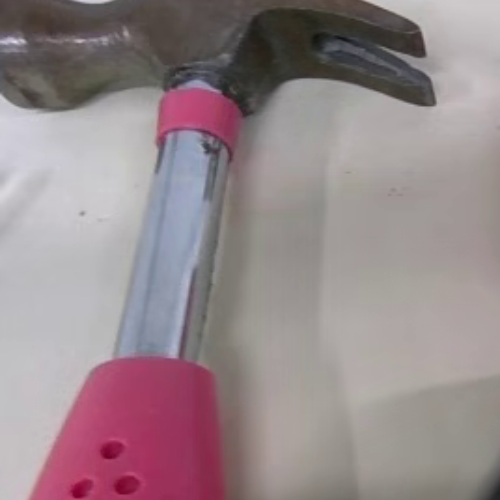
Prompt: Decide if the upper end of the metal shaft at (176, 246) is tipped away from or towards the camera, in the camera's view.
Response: away from the camera

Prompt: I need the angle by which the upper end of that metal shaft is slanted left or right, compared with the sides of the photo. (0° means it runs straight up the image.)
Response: 11° right

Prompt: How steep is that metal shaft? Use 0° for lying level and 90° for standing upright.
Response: 0°

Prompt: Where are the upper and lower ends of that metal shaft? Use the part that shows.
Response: (199, 131) and (154, 361)

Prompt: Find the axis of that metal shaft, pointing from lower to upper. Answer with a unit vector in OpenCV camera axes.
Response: [0.12, -0.83, 0.54]

